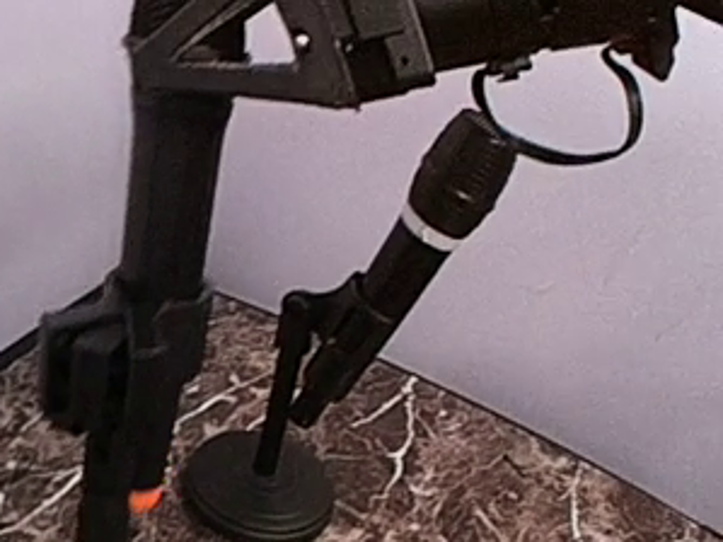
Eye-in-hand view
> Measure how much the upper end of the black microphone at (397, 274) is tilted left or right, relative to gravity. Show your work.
Ends: upper (492, 122); lower (297, 422)
Axis, lower to upper (right, down, forward): x=0.48, y=-0.73, z=-0.48
Up: x=0.22, y=-0.88, z=-0.42
Result: 17° right.
